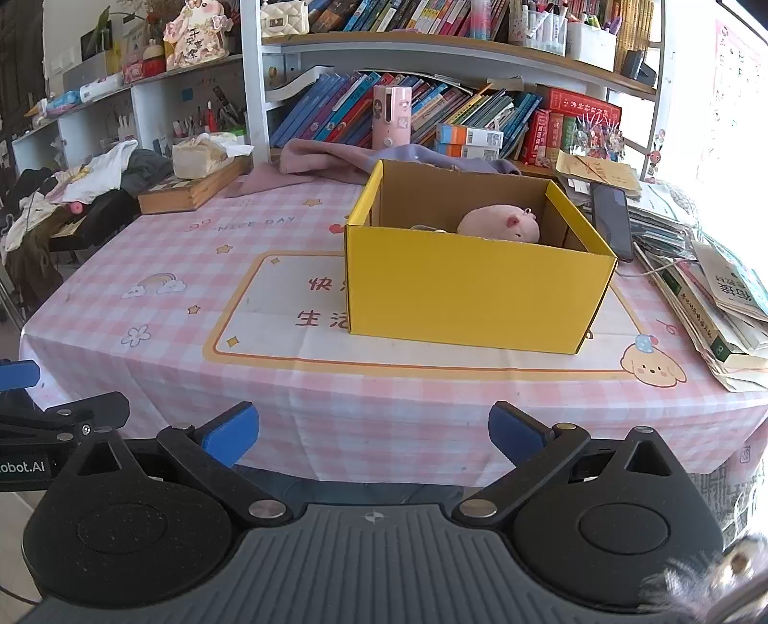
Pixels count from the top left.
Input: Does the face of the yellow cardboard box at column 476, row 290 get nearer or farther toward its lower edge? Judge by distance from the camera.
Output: Farther.
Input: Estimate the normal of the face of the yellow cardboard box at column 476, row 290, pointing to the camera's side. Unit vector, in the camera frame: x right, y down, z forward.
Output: x=-0.11, y=0.63, z=-0.77
